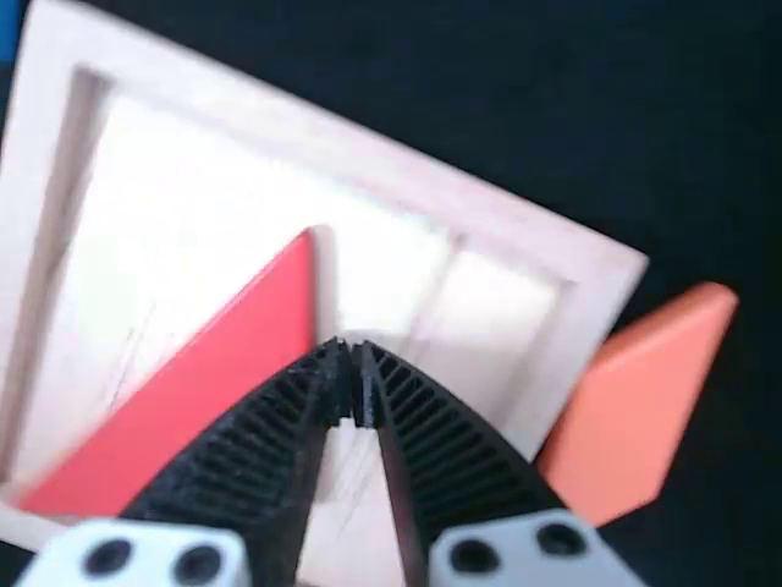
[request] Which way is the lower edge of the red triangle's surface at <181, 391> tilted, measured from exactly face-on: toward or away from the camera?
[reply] away from the camera
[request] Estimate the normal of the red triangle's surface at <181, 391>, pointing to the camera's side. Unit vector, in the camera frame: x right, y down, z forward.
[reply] x=0.01, y=0.29, z=-0.96
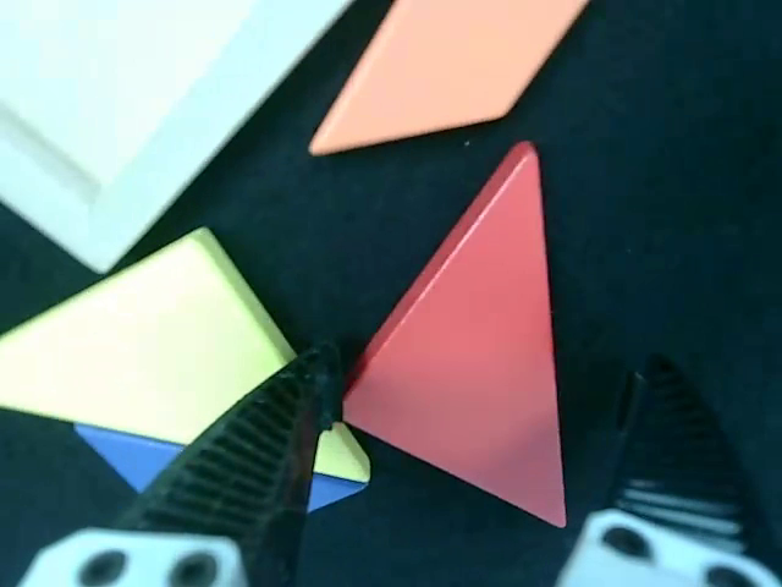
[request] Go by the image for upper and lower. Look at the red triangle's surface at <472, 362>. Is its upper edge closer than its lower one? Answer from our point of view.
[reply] yes
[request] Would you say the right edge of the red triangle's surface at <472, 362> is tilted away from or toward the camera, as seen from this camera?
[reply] away from the camera
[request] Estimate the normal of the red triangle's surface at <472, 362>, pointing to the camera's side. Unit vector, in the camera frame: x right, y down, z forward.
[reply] x=0.09, y=0.45, z=-0.89
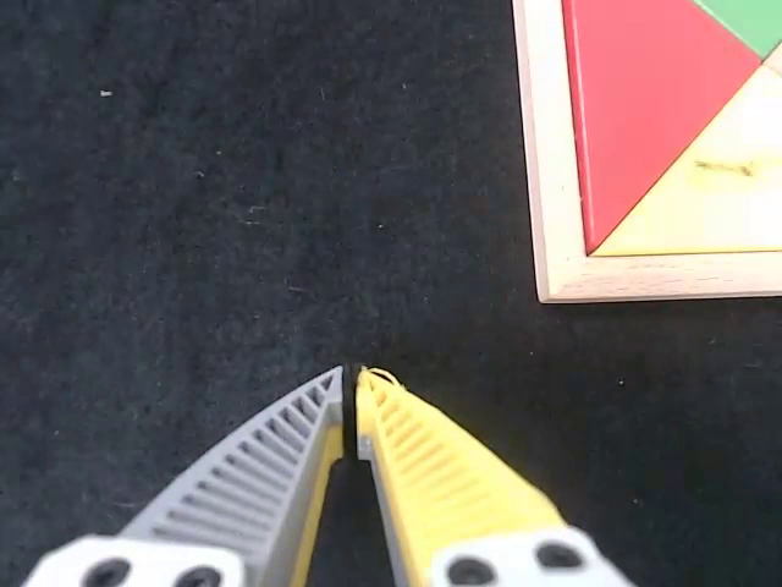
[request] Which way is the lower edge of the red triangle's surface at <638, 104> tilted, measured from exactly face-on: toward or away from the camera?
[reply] toward the camera
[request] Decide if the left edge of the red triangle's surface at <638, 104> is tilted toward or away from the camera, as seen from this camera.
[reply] toward the camera
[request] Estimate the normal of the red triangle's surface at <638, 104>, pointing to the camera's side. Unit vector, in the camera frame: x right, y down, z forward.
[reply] x=0.07, y=-0.07, z=-0.99
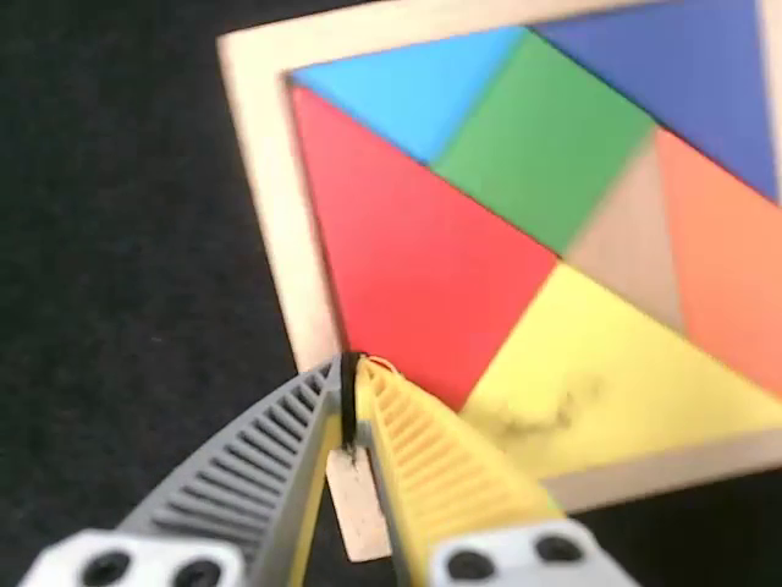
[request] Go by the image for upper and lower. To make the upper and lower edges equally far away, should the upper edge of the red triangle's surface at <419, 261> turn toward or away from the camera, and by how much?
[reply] turn it 5° away from the camera
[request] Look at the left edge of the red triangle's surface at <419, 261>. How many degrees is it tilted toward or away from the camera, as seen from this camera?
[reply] 6° toward the camera
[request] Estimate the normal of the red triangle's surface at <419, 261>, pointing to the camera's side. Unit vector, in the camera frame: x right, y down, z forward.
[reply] x=0.05, y=0.14, z=-0.99
